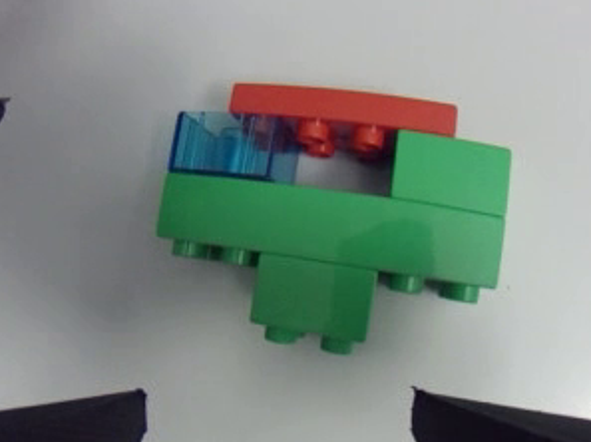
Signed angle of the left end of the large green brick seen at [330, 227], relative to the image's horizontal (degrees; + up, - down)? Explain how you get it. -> Ends: left [159, 205]; right [500, 256]
Result: 8
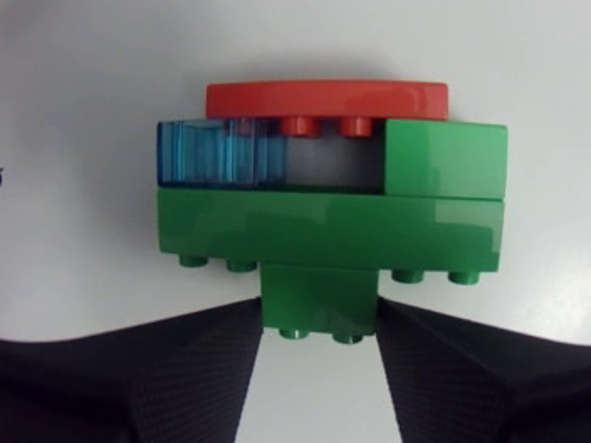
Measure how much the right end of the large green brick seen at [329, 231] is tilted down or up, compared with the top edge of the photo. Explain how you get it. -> Ends: right [502, 235]; left [156, 223]
Result: 2 degrees down
